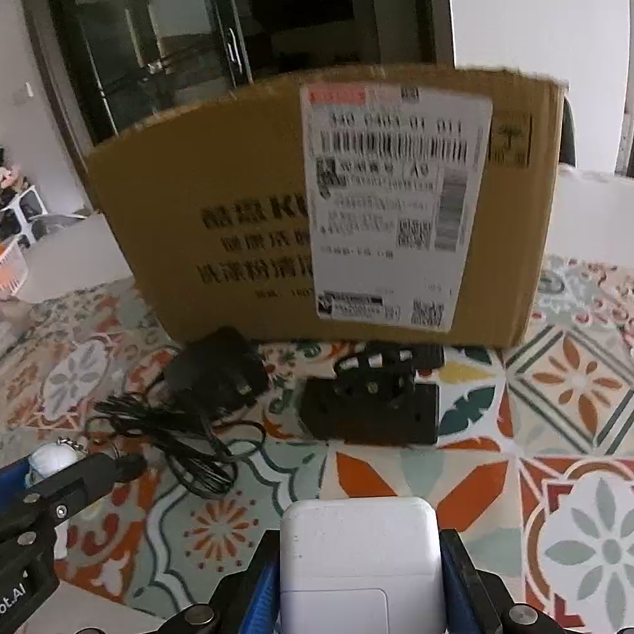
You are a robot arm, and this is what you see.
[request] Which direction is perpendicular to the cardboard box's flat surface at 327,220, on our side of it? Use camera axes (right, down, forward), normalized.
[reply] [-0.22, 0.64, -0.74]
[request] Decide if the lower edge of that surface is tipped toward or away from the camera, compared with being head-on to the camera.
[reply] away
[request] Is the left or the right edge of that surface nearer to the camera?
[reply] right
